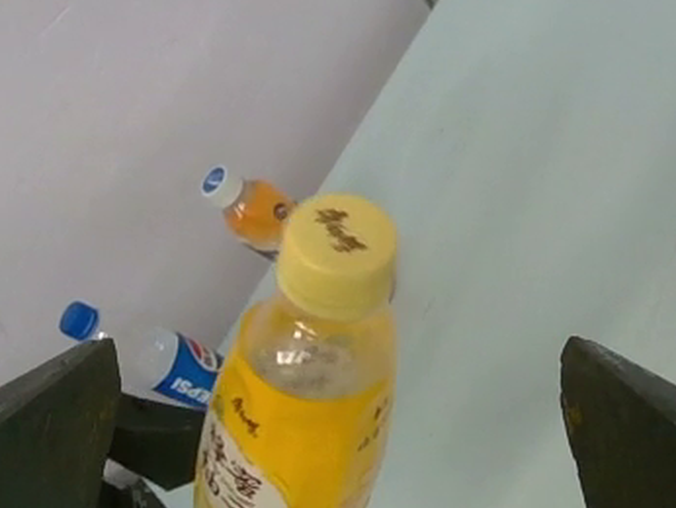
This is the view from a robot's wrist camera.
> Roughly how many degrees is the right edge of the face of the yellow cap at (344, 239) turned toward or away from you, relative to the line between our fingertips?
4 degrees away
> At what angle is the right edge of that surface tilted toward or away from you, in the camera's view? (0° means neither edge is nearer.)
4 degrees away
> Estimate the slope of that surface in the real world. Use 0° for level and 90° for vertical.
41 degrees
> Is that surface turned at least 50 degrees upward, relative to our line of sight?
Nope
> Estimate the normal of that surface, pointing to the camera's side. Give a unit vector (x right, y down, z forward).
x=0.05, y=-0.62, z=-0.79
